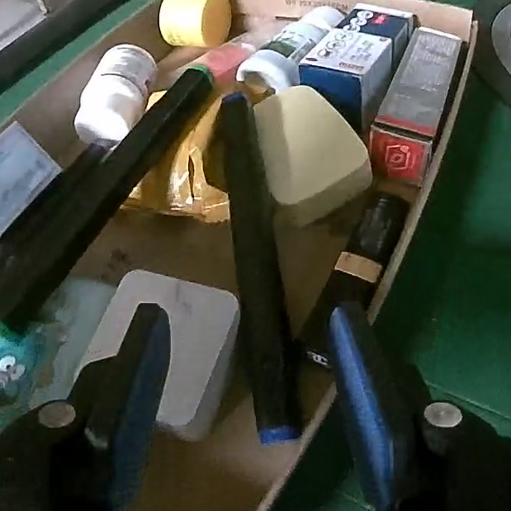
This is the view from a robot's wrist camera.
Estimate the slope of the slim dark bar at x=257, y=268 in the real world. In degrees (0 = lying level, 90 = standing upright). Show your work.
Ends: lower x=282, y=442; upper x=231, y=94
Axis, upper to lower (right, down, forward): (0.12, 0.85, -0.51)
Up: (-0.15, -0.58, -0.80)
Result: 6°

